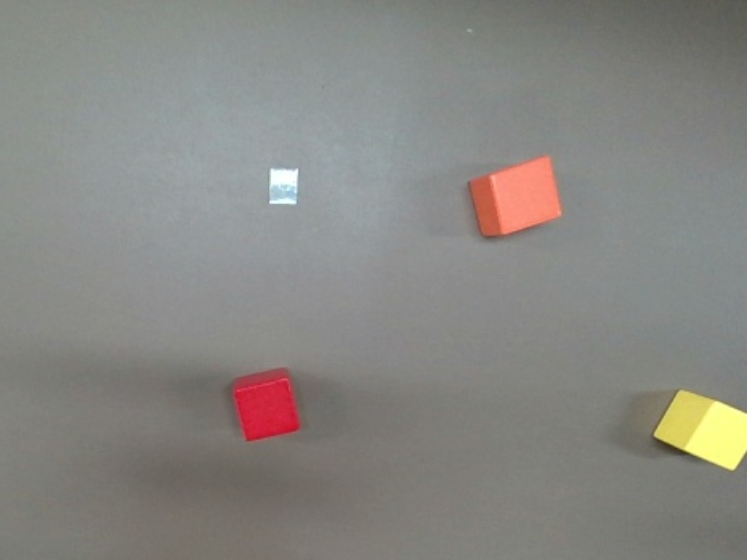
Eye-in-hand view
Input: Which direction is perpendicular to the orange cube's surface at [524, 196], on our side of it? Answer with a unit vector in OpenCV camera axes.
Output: x=0.22, y=0.11, z=-0.97
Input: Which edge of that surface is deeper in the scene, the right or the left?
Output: right
